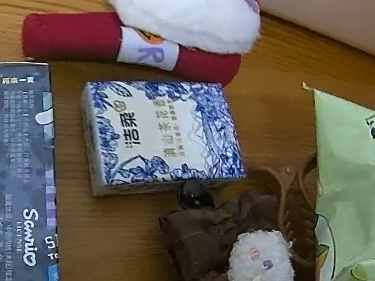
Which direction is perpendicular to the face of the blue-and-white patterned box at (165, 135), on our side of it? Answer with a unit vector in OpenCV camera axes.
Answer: (0.35, -0.45, -0.82)
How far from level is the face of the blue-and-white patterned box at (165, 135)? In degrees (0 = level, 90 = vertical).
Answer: 1°
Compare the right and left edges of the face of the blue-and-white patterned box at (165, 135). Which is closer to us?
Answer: The left edge
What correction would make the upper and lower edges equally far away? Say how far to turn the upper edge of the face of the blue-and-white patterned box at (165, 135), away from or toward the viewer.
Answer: Turn it 29° toward the viewer
